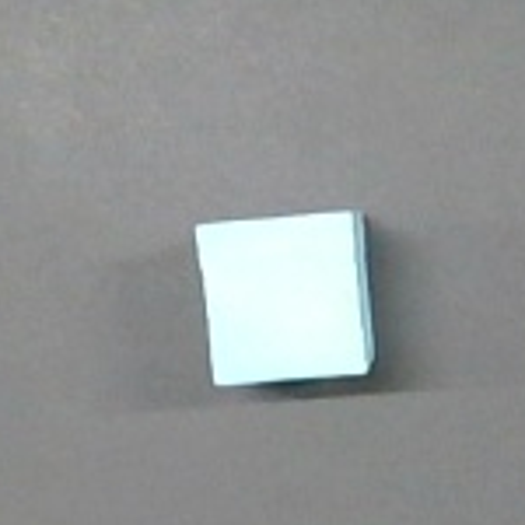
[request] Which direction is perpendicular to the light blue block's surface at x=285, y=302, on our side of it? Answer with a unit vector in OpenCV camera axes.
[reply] (-0.14, 0.06, -0.99)
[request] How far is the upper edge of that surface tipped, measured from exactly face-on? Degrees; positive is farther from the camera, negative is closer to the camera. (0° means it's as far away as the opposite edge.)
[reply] -5
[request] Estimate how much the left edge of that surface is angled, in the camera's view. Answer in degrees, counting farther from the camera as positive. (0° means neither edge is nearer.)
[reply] 7
